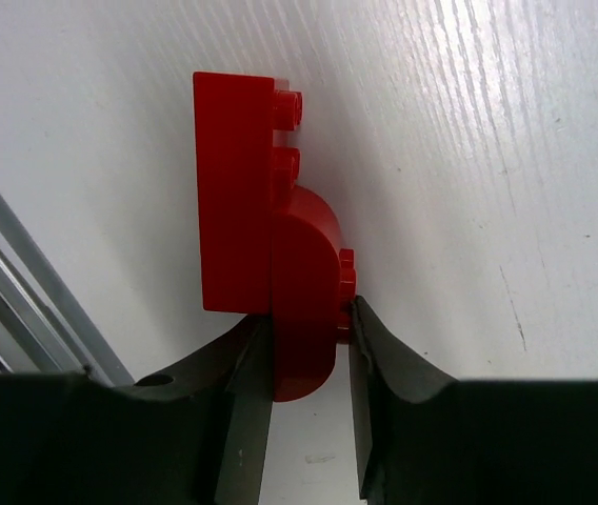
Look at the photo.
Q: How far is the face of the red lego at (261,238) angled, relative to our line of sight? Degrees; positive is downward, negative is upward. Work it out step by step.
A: Normal (right, down, forward): (-0.04, 0.36, -0.93)
Result: 19
